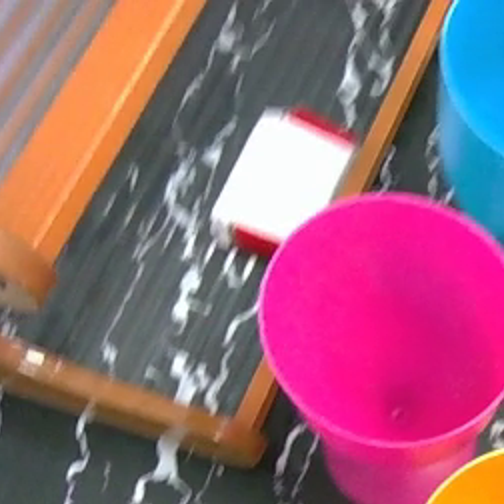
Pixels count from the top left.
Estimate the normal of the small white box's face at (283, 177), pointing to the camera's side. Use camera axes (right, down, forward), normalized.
(-0.16, -0.47, -0.87)

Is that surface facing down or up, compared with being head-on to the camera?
up

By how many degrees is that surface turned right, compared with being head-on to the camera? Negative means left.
-8

